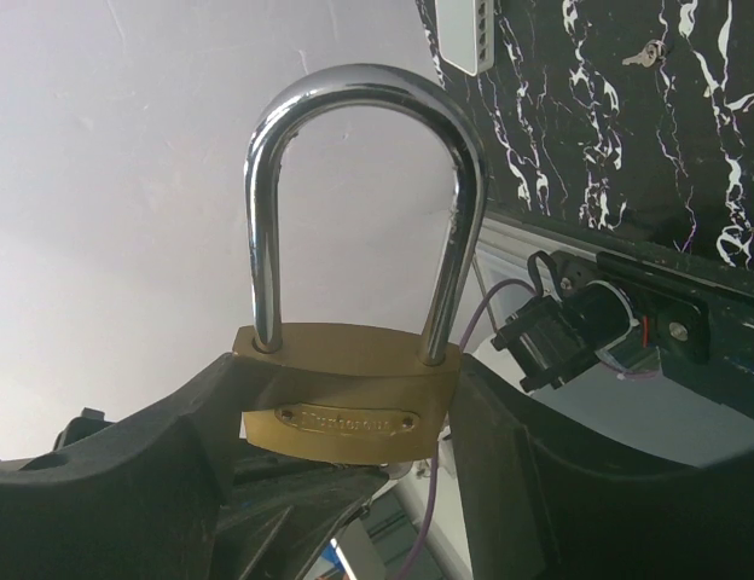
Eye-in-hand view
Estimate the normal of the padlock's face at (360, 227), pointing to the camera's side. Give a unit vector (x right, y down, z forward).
x=0.38, y=0.32, z=-0.87
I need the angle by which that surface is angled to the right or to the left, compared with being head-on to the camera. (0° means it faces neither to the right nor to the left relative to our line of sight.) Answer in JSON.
{"direction": "right", "degrees": 21}
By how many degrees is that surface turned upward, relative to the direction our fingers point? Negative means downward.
30
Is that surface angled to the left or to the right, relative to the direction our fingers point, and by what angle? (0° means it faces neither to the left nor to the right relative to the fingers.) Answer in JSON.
{"direction": "right", "degrees": 22}
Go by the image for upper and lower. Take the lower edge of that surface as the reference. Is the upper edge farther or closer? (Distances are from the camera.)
closer
